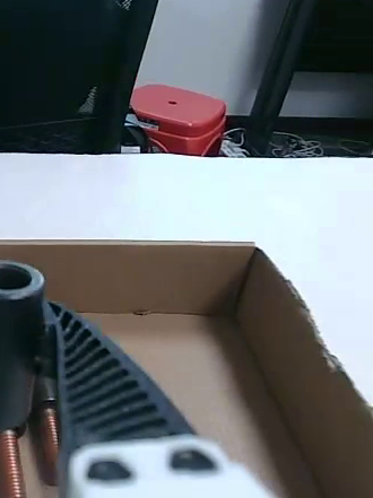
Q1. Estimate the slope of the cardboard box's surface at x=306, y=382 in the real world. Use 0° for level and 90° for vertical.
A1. 84 degrees.

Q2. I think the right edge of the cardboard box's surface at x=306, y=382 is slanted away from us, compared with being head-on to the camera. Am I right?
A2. Nope.

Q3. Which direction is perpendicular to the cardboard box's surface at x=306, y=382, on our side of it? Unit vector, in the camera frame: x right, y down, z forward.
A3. [-0.92, -0.06, -0.40]

